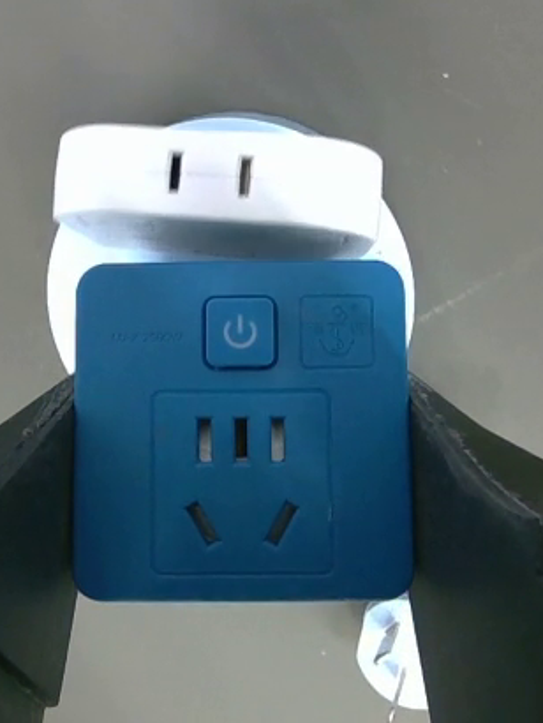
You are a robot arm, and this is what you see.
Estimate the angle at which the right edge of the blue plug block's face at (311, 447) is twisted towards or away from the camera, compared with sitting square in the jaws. 2 degrees towards
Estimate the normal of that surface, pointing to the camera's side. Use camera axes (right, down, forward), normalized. x=0.00, y=-0.03, z=-1.00
